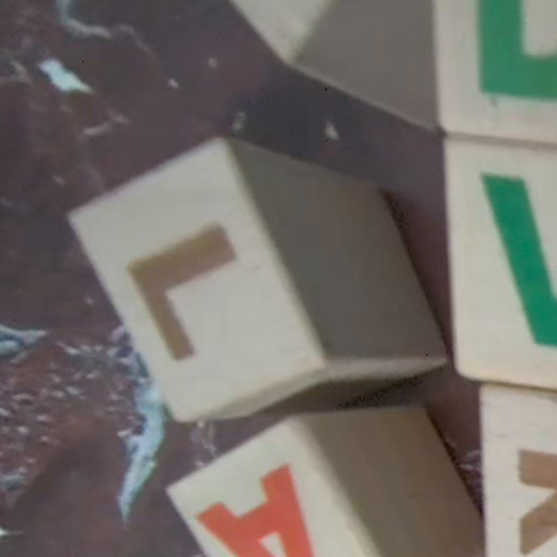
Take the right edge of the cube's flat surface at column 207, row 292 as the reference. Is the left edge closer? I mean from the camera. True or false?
false

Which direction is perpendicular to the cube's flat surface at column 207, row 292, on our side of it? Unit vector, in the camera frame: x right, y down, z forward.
[-0.70, 0.01, -0.71]

